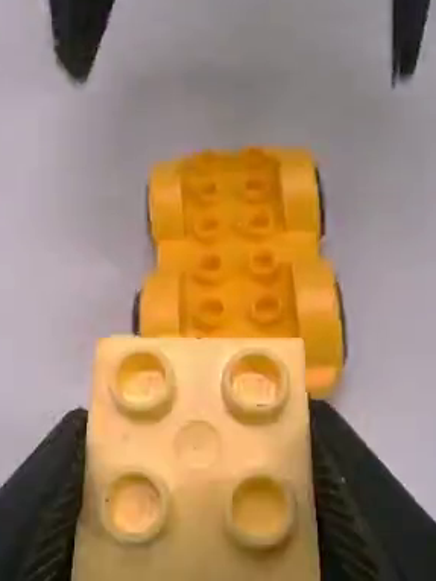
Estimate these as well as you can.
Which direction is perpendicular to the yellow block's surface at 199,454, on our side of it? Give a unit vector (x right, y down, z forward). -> (0.00, -0.38, -0.92)
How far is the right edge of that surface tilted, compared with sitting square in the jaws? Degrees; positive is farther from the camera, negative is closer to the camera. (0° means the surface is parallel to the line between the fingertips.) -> -2
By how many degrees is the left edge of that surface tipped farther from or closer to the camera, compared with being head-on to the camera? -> 2° farther.
